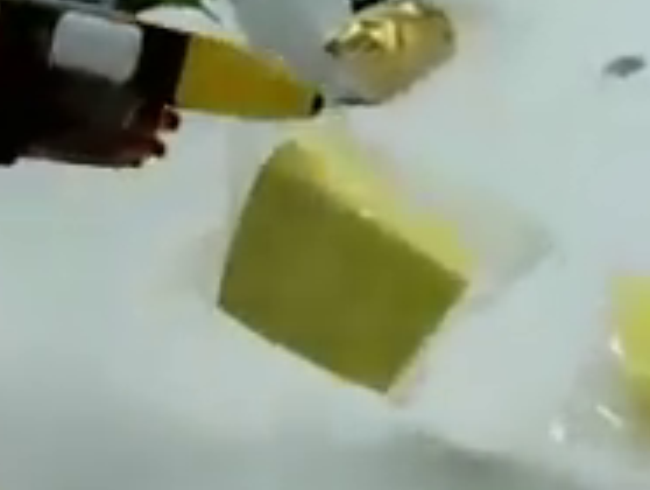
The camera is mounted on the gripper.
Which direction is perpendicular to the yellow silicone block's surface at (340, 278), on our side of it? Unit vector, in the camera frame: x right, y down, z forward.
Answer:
[-0.27, 0.35, -0.90]
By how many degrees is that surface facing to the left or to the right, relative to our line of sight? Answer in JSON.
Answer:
{"direction": "left", "degrees": 16}
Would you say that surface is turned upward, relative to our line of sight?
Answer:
No
